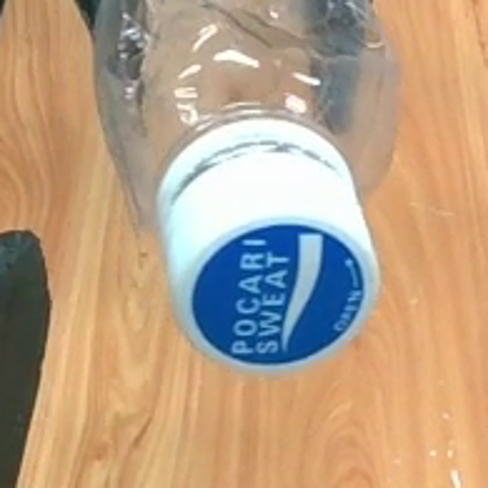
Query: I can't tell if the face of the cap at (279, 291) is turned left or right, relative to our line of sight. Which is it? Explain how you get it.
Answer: Normal (right, down, forward): [0.14, 0.57, -0.81]
Result: right
